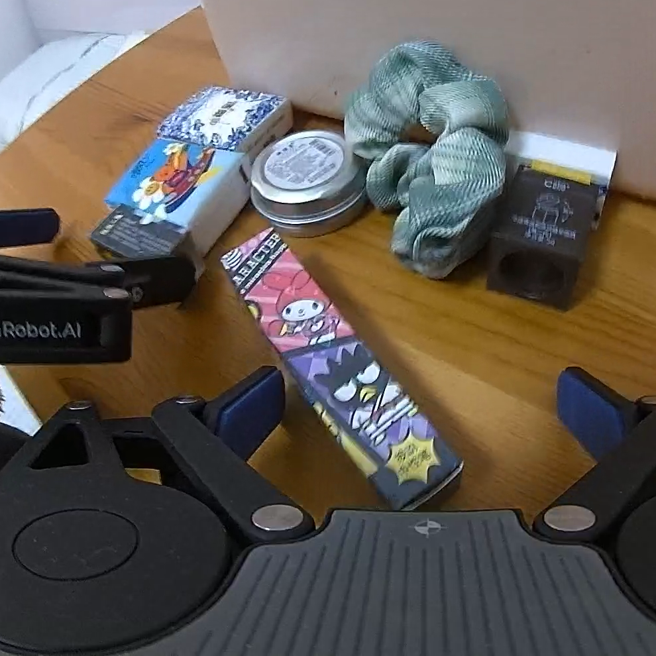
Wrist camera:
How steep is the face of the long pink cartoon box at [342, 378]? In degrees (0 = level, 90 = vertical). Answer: 0°
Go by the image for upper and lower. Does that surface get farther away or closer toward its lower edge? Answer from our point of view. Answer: closer
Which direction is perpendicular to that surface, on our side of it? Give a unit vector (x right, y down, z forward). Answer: x=-0.20, y=-0.52, z=-0.83
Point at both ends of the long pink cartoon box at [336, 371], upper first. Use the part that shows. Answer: [246, 238] and [434, 496]
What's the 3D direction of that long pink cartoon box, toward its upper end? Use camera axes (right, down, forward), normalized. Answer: x=-0.50, y=-0.67, z=0.54
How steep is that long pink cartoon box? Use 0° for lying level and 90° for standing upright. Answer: 0°
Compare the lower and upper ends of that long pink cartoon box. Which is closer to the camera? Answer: lower
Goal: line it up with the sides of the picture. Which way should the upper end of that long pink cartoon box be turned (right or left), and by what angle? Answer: turn it right by 36°
